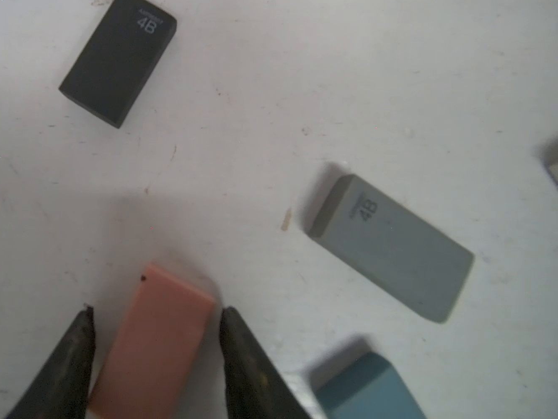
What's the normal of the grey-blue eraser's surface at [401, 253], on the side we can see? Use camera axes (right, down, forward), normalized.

x=0.38, y=0.01, z=-0.93

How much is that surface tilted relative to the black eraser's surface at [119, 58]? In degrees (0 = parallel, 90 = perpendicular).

3°

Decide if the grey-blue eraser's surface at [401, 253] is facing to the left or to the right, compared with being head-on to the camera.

to the right

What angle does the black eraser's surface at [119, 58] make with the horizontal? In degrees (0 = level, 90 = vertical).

3°

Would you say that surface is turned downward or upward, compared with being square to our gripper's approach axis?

upward

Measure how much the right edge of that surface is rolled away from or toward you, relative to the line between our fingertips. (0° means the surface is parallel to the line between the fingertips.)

away from me by 1°

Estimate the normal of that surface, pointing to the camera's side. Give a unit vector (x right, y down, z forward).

x=0.42, y=0.03, z=-0.91

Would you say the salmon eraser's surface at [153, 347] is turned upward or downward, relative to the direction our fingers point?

upward

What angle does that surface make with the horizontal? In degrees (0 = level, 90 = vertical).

2°

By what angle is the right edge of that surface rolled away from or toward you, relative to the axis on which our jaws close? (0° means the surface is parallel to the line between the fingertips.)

0°

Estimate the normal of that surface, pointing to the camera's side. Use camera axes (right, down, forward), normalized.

x=0.40, y=0.02, z=-0.92

